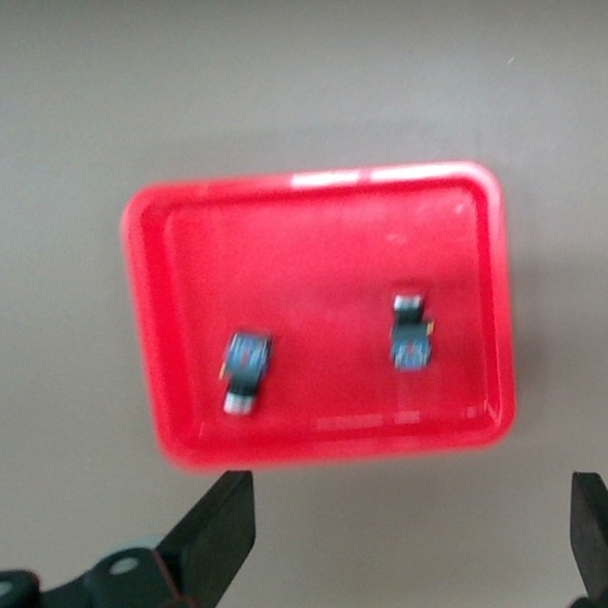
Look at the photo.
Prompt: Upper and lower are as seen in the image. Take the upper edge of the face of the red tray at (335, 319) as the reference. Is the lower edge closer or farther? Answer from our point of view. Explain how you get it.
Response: Normal (right, down, forward): [-0.23, 0.19, -0.96]
Result: farther

